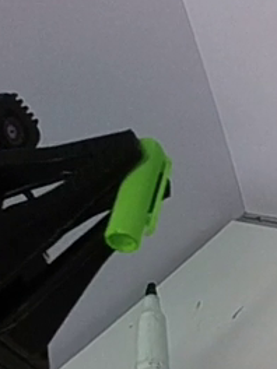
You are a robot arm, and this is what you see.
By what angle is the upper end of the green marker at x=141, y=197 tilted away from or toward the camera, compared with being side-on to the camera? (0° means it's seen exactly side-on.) Away by 35°
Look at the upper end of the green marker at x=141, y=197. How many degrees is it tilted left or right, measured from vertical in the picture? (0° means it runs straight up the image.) Right by 23°
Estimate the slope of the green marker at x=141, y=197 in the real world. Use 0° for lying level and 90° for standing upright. 21°
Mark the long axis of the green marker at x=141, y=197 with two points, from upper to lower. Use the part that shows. x=163, y=143 and x=118, y=251
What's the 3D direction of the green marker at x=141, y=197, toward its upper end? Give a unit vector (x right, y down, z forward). x=0.32, y=-0.75, z=0.58
